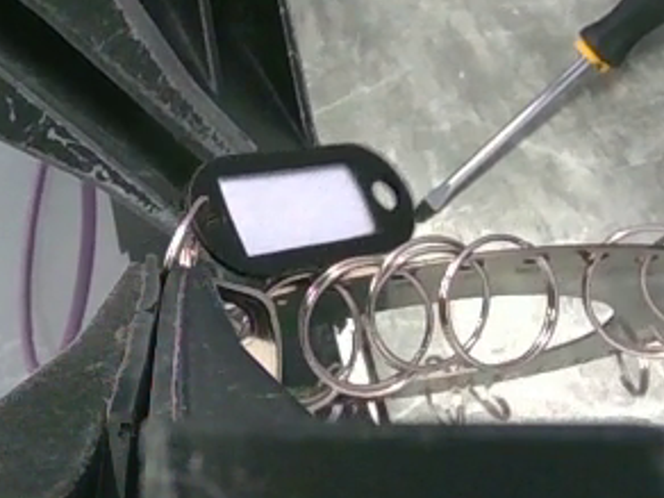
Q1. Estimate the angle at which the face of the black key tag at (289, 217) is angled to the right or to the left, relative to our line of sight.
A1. 21° right

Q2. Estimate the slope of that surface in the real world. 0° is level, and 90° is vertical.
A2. 53°

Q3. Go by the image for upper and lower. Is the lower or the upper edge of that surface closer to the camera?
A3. Lower

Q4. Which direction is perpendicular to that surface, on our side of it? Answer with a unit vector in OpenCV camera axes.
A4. x=0.34, y=-0.45, z=-0.82

